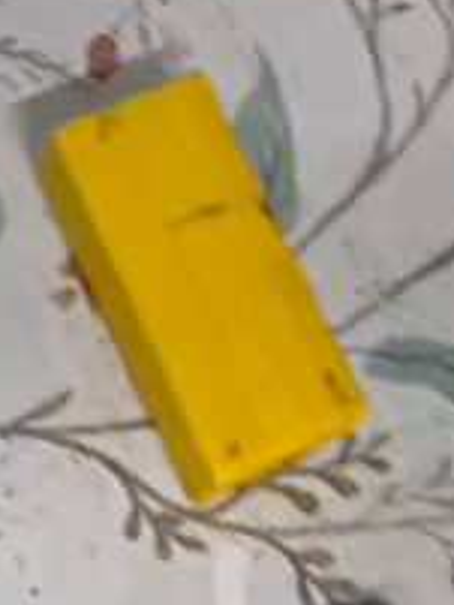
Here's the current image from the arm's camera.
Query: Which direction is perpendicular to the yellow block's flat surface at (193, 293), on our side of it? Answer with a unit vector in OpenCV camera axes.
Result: [0.32, -0.31, -0.89]
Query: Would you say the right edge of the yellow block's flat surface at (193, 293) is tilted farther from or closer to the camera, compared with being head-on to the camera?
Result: farther
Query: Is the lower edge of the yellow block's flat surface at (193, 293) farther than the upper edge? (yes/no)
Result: no
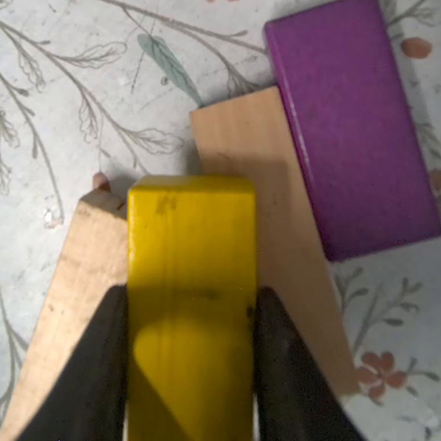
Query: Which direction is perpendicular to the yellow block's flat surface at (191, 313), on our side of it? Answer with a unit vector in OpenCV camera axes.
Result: [0.04, 0.25, -0.97]
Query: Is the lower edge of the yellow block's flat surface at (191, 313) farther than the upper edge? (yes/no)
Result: yes
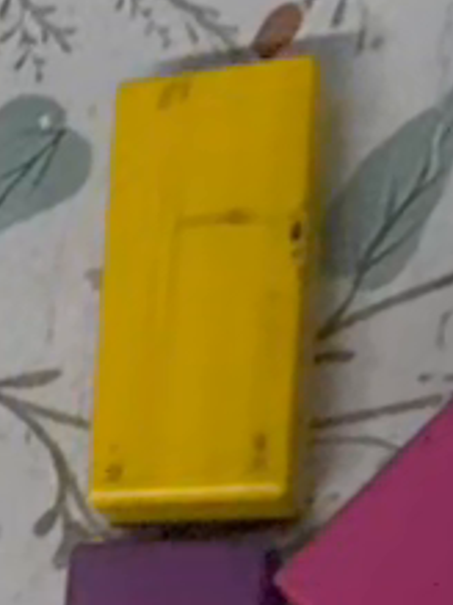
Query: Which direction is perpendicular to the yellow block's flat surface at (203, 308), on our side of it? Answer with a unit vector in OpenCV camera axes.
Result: [-0.22, -0.37, -0.90]
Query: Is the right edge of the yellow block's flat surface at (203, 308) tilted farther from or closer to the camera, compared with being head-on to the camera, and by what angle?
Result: closer by 14°
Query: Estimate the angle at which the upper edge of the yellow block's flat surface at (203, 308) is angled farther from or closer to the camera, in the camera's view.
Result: farther by 22°
